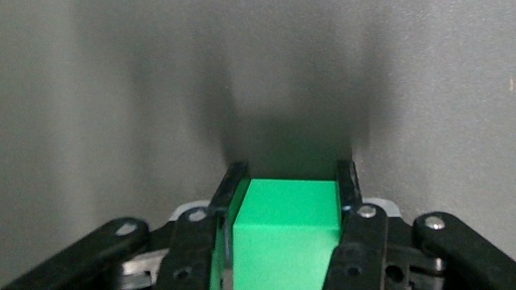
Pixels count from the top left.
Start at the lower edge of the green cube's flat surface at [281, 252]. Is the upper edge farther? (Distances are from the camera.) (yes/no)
no

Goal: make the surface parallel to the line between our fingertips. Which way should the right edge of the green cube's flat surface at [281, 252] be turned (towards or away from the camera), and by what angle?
turn it away from the camera by 1°

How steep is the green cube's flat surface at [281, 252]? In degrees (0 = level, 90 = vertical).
3°

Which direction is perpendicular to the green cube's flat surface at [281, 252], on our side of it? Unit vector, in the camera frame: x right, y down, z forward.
x=-0.17, y=0.30, z=-0.94

